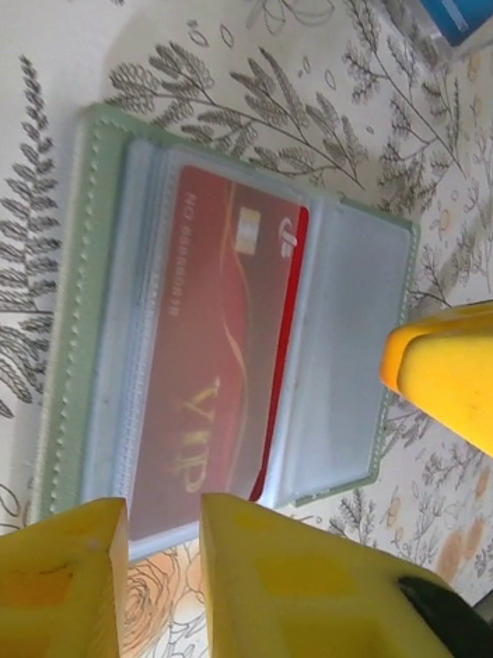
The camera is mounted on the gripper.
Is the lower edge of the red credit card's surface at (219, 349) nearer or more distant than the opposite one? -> more distant
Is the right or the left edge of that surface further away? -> right
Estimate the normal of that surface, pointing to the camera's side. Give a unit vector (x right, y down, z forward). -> x=0.78, y=0.18, z=-0.60
